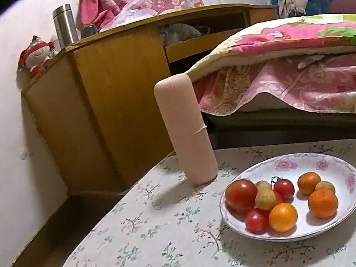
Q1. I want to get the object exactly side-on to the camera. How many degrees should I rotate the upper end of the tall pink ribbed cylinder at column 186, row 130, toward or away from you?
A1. Turn it away from me by 20°.

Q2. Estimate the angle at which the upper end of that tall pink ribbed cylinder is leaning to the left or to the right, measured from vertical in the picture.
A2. Left by 19°.

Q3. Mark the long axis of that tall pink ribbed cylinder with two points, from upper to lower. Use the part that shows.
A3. column 169, row 76 and column 205, row 184

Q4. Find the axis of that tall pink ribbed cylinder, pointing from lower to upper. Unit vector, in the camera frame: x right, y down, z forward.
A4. [-0.34, -0.88, -0.32]

